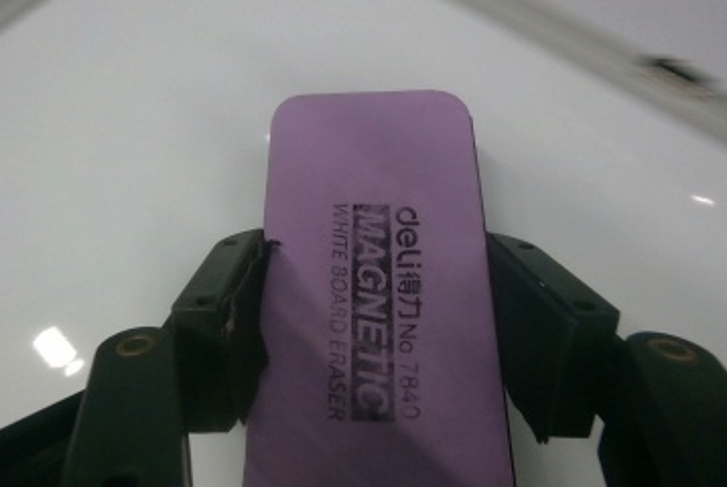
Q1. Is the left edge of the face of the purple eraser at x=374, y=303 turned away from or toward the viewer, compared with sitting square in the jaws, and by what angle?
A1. 6° away

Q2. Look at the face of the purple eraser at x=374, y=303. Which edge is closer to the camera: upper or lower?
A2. lower

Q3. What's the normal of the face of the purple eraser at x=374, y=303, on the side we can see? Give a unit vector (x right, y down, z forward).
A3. (-0.01, -0.32, -0.95)

